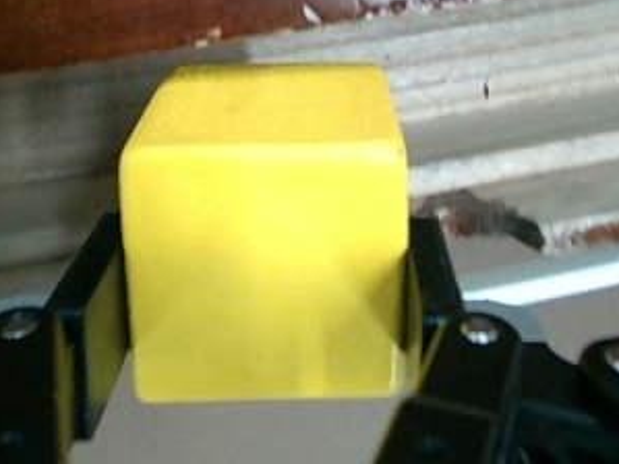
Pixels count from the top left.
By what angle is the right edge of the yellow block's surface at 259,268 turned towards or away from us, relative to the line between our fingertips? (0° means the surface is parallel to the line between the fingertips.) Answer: away from us by 1°
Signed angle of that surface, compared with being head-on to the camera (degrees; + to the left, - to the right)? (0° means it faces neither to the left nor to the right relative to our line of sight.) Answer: 4
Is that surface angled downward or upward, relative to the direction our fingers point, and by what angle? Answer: upward by 1°
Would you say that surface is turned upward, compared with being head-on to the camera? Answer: no
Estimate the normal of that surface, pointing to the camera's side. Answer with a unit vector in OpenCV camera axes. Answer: (0.00, 0.41, -0.91)
